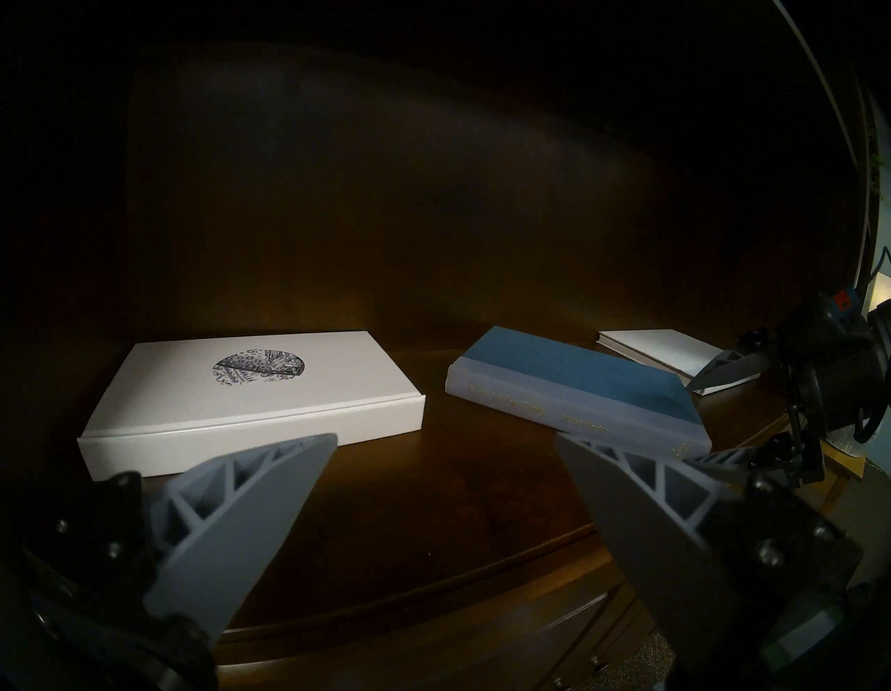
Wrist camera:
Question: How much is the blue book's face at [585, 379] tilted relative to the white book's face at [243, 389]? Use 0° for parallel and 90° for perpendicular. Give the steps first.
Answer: Normal (right, down, forward): x=0.12, y=-0.92, z=-0.38
Other normal: x=0.14, y=-0.92, z=-0.36
Result: 2°

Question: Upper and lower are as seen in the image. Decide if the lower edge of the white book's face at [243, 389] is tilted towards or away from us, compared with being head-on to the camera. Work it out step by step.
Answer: Normal (right, down, forward): x=0.14, y=-0.92, z=-0.36
Result: towards us

